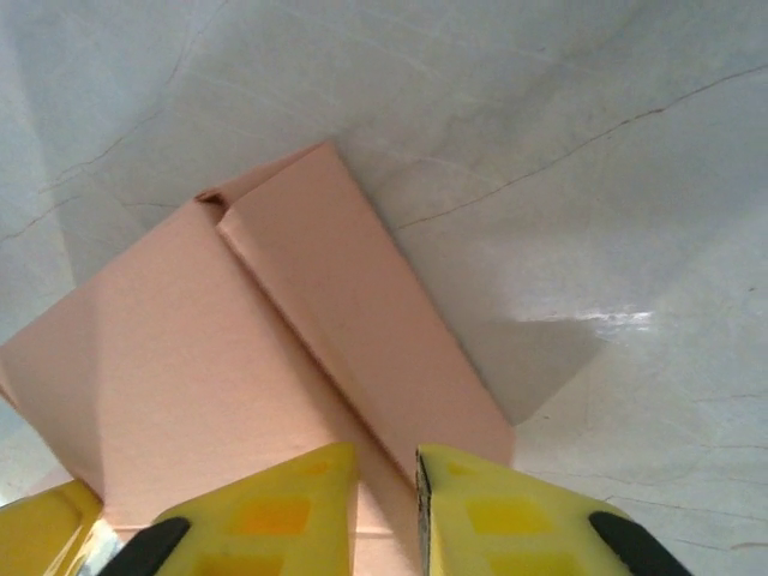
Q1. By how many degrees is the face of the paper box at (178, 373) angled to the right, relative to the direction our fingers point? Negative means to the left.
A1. -27

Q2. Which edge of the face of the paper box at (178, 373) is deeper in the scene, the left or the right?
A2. the left edge

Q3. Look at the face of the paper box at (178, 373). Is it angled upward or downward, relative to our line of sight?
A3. downward

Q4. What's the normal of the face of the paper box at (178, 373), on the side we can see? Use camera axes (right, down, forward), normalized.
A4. x=-0.45, y=0.39, z=-0.81

